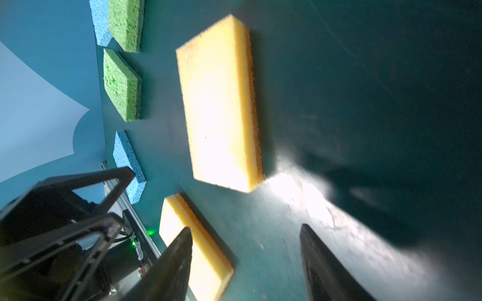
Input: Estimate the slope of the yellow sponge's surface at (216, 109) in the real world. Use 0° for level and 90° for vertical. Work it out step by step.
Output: Normal (right, down, forward): (-0.65, 0.21, -0.73)
Up: (-0.64, 0.21, -0.74)
Result: 1°
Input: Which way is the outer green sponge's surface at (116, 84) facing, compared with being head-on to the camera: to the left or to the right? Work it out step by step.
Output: Normal (right, down, forward): (-0.64, 0.20, -0.74)
Result: left
